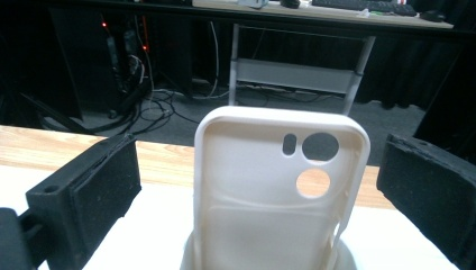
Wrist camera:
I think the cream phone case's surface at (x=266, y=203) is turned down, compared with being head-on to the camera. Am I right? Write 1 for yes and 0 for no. 1
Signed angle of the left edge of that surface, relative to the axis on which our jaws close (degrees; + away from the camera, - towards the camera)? 3
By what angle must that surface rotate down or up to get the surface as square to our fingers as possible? turn it 4° up
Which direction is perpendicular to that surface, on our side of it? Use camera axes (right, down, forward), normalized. x=-0.04, y=0.38, z=-0.92
